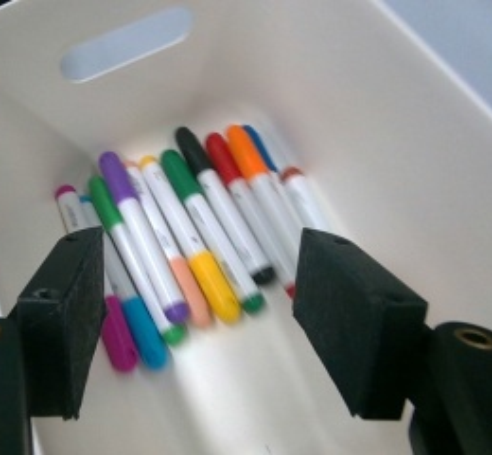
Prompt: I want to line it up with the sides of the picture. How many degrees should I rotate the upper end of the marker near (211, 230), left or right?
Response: Turn it 30 deg right

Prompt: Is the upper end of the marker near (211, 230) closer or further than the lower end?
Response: Further

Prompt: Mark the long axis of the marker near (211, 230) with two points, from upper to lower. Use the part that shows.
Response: (165, 151) and (258, 310)

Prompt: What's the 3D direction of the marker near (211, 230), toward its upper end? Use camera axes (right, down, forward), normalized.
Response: (-0.50, -0.82, 0.28)

